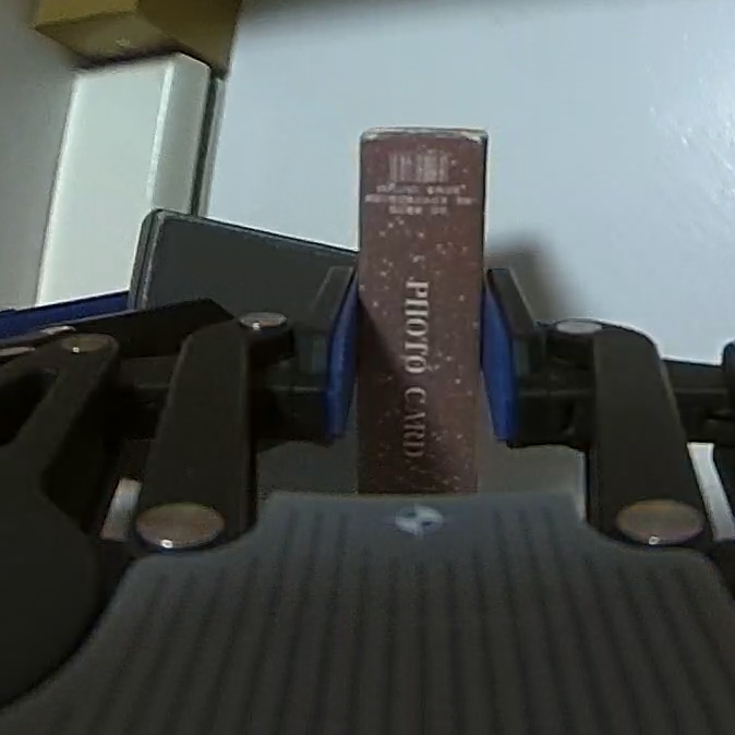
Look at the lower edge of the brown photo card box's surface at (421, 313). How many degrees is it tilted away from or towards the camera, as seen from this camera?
2 degrees away
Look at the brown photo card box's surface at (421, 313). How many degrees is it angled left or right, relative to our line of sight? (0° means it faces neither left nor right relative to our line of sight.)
4 degrees left
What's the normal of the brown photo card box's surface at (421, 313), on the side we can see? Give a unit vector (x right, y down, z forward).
(-0.14, 0.11, -0.98)
